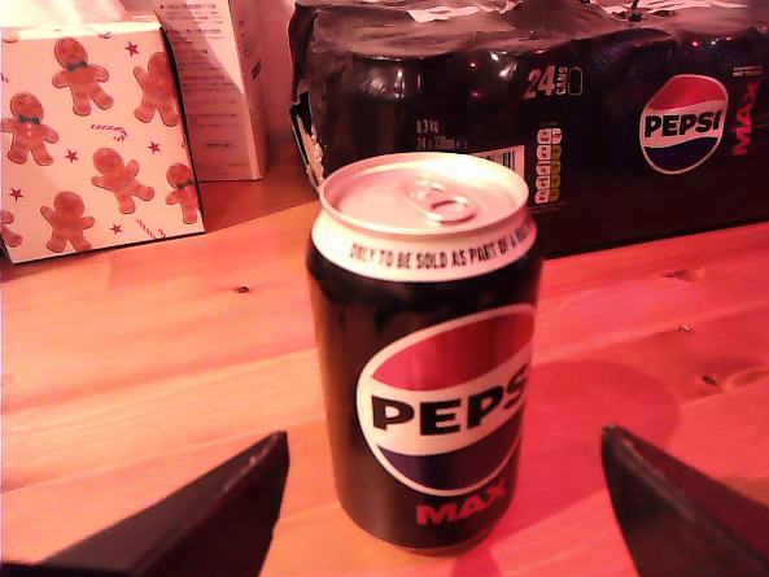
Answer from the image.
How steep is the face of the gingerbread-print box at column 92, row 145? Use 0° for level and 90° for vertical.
90 degrees
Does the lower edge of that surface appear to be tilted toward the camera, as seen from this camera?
No
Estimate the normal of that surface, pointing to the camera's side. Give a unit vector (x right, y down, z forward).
[0.35, 0.47, -0.81]
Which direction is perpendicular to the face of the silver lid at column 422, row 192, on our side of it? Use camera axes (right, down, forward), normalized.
[-0.02, -0.81, -0.58]
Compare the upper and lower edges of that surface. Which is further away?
Upper
